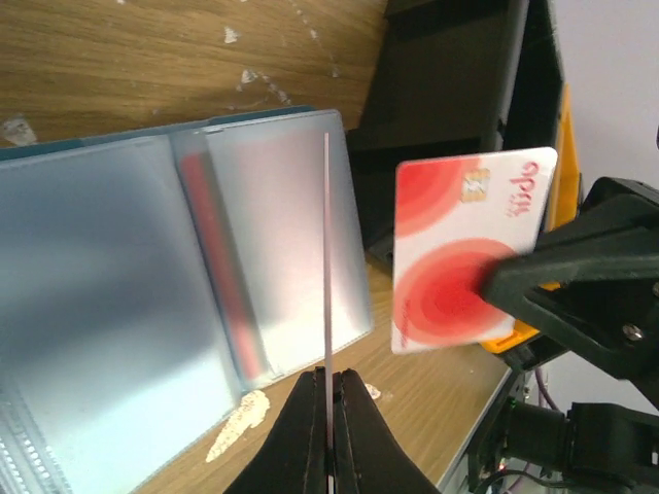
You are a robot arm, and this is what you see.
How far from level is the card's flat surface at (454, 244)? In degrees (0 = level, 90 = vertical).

49°

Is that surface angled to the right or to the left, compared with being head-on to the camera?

Right

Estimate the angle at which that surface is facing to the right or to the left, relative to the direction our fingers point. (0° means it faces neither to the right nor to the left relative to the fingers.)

5° right

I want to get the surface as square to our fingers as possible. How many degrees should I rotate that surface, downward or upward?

Turn it 6° up

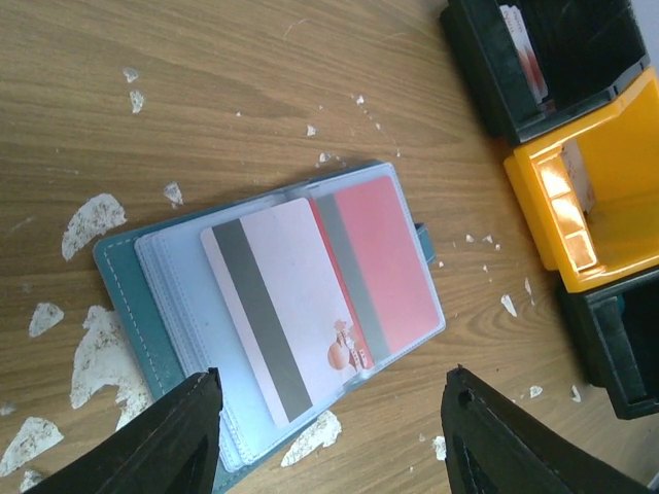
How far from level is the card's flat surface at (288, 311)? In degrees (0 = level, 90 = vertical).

2°

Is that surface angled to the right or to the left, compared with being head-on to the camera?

Right

